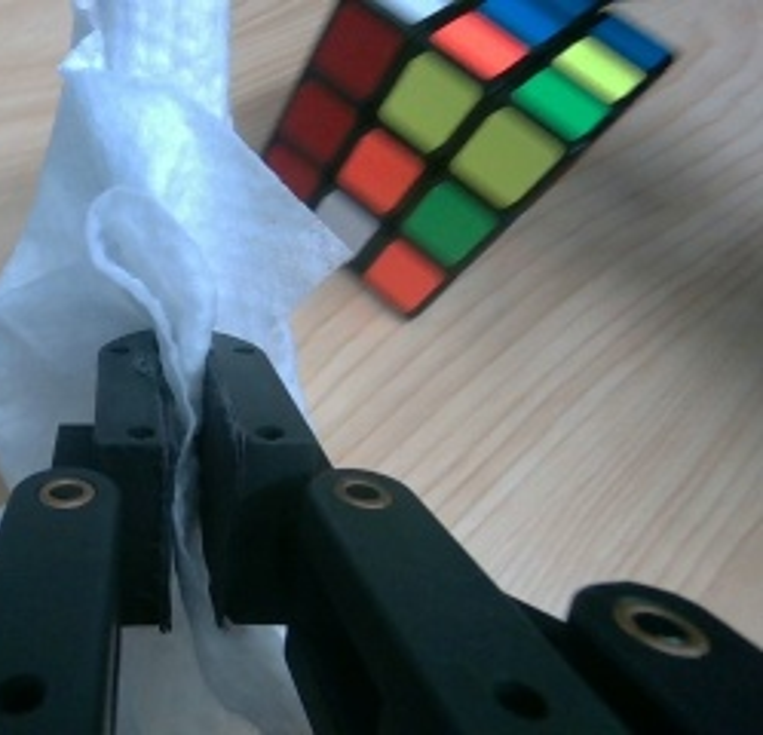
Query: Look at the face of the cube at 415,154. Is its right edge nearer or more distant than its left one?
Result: Nearer
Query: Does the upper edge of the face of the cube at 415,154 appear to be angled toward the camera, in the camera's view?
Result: Yes
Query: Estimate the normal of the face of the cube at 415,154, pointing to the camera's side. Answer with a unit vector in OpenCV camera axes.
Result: (-0.45, 0.54, -0.71)
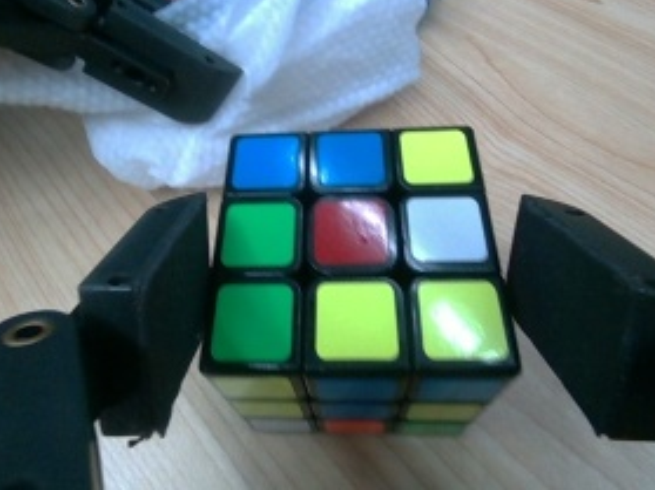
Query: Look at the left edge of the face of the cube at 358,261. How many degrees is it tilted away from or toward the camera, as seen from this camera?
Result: 0°
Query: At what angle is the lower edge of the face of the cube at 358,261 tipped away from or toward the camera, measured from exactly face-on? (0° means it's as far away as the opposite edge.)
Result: 26° toward
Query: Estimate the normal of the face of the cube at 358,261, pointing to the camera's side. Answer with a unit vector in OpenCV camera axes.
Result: (-0.05, -0.47, -0.88)
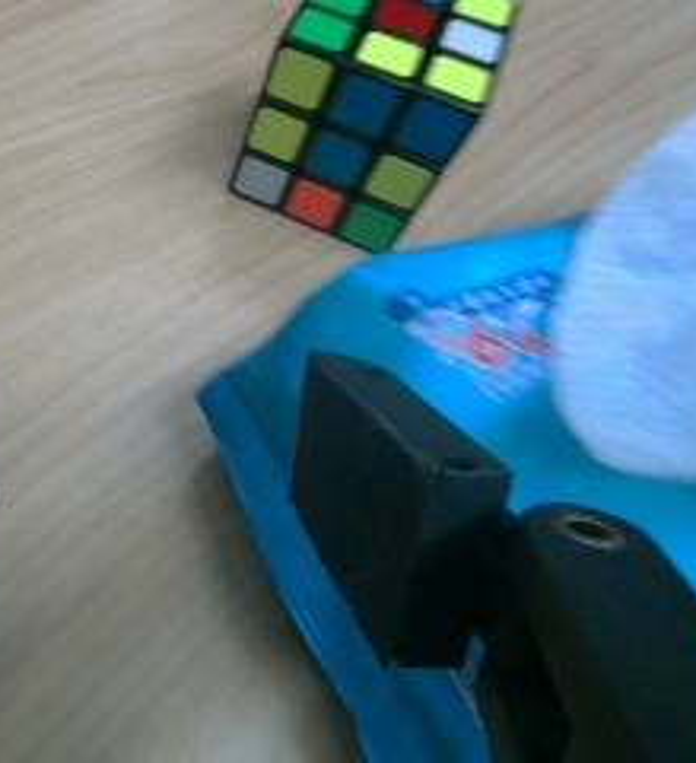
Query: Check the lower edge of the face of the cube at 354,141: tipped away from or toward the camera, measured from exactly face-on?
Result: Away
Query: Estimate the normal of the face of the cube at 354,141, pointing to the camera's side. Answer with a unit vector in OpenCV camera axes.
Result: (-0.26, 0.75, -0.61)
